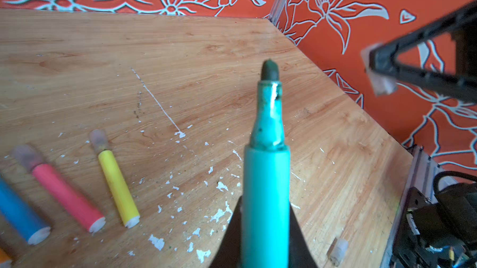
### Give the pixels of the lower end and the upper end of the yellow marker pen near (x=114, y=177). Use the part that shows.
(x=134, y=225) and (x=94, y=130)

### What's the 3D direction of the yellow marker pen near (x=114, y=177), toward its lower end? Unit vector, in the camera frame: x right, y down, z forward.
x=0.62, y=0.72, z=-0.33

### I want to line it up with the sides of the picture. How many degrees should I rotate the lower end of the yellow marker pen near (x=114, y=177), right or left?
Turn it 23° left.

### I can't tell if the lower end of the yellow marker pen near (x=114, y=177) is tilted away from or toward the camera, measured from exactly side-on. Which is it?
Toward the camera.

